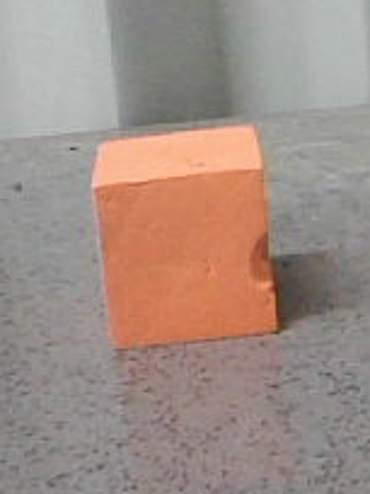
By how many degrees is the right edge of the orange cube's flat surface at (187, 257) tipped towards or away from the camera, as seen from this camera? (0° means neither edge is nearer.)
4 degrees towards

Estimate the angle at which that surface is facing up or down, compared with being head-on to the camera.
15 degrees down

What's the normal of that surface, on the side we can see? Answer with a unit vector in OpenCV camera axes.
x=-0.07, y=0.24, z=-0.97

